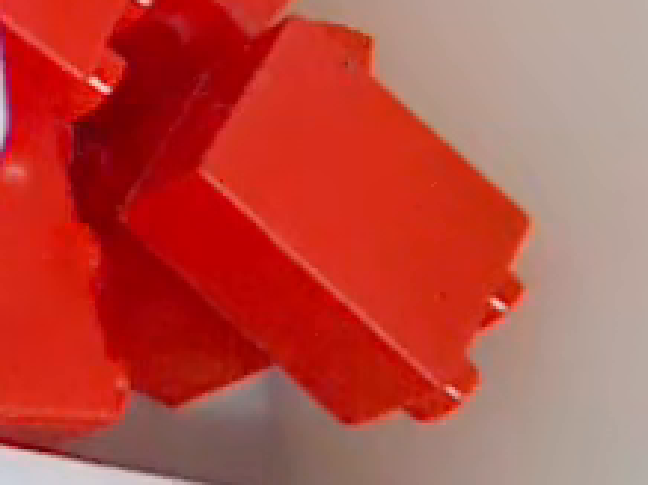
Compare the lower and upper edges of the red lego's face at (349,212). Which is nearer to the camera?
The lower edge.

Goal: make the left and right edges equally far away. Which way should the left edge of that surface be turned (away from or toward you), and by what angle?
Turn it 43 degrees away from me.

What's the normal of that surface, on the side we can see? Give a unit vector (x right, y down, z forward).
x=0.64, y=-0.35, z=-0.69

